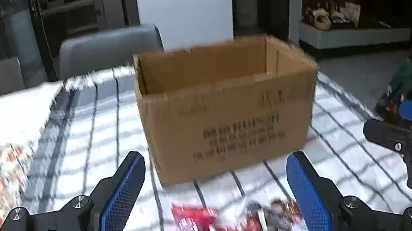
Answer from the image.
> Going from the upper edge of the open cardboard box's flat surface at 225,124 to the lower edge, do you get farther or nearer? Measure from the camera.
Farther.
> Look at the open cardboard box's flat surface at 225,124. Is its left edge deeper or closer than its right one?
Closer.
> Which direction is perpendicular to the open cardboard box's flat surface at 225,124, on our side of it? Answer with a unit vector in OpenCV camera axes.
x=0.26, y=0.56, z=-0.79
